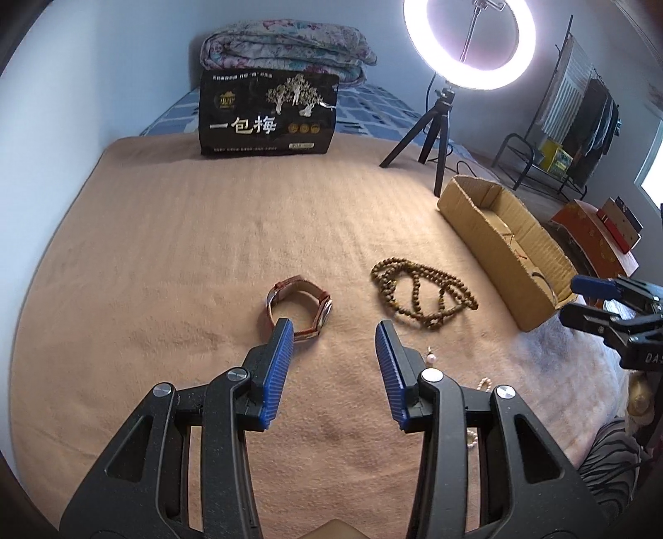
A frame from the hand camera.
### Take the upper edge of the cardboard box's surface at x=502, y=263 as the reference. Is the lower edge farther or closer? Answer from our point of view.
farther

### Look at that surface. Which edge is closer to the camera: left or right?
right

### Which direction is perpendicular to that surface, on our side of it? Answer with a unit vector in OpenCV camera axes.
(-0.95, 0.25, -0.20)

